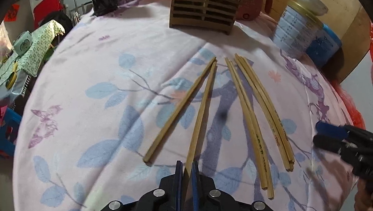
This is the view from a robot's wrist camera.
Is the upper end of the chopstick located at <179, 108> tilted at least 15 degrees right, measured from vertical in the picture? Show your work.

Ends: upper <216, 57>; lower <144, 162>
Result: Yes.

